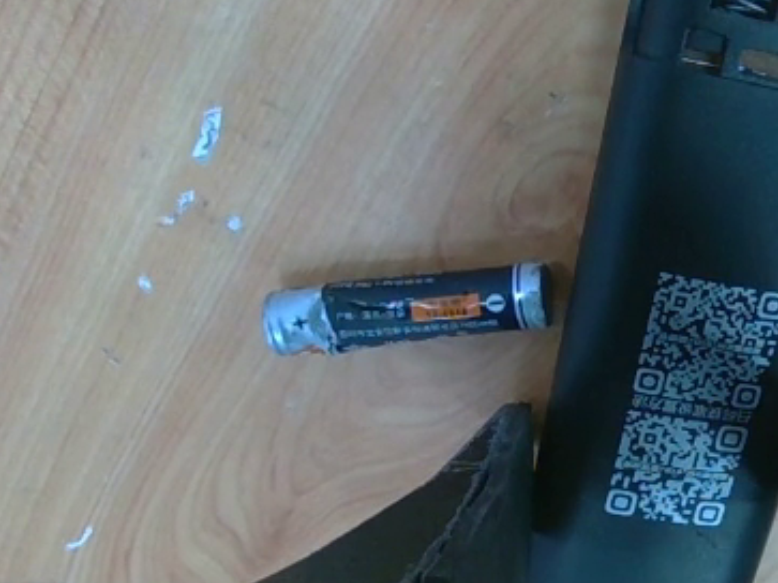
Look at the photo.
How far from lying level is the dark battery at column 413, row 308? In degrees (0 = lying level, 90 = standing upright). 1 degree
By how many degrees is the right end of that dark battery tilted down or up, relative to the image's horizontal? 7 degrees up
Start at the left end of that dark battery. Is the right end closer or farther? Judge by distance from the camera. Closer
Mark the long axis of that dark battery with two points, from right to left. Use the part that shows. column 551, row 292 and column 265, row 325
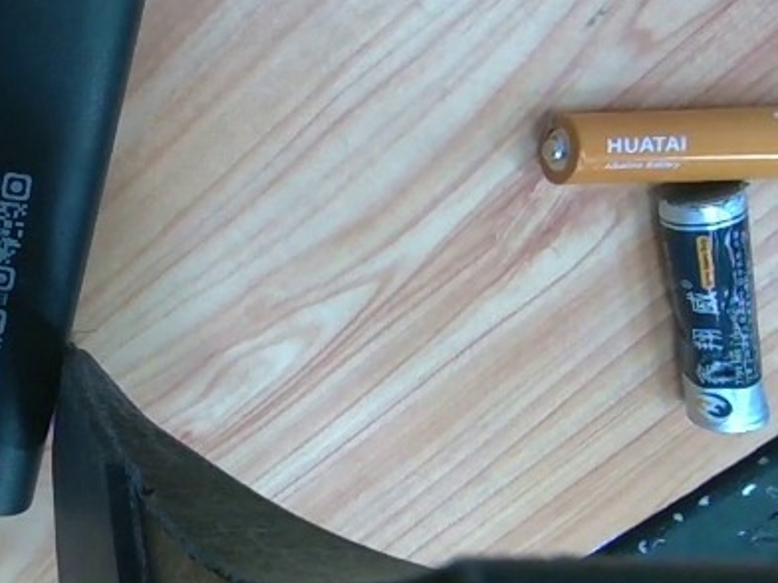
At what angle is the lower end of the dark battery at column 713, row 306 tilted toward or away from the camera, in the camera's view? 32 degrees away
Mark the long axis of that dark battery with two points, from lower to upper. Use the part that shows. column 723, row 432 and column 703, row 182
